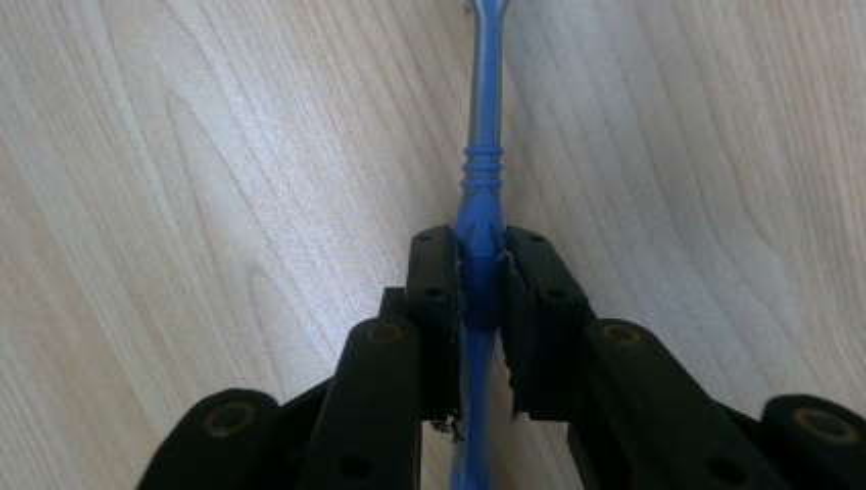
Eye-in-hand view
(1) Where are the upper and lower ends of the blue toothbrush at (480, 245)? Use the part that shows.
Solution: (486, 0) and (474, 489)
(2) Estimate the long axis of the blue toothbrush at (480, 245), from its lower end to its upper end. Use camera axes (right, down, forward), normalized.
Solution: [0.01, -0.99, -0.15]
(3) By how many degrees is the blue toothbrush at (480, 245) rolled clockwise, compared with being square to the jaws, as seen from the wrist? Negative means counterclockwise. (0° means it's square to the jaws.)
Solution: 0
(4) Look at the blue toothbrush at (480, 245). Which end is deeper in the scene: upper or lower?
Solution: lower
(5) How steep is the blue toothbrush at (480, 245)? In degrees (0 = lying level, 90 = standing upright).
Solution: 2 degrees
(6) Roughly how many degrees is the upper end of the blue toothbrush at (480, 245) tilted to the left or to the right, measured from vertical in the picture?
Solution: 1 degree right
